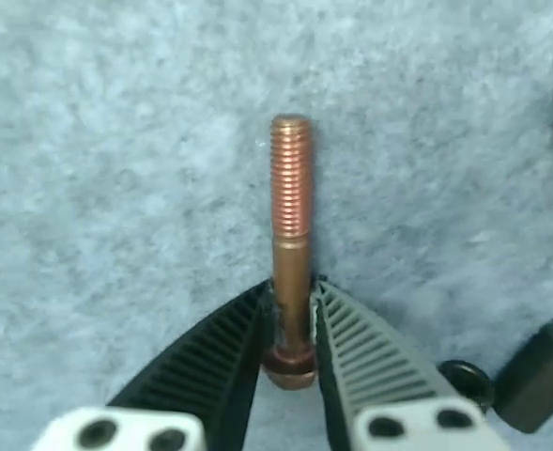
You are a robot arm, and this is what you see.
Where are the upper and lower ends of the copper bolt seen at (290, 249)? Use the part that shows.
(287, 116) and (293, 389)
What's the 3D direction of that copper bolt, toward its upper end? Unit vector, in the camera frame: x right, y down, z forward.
(-0.03, -0.90, -0.43)
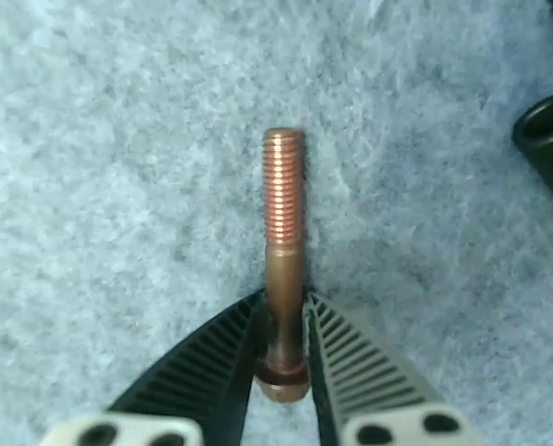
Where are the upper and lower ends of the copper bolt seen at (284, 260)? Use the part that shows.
(282, 128) and (287, 401)
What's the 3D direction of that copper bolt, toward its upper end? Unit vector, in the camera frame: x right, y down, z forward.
(-0.02, -0.95, -0.32)
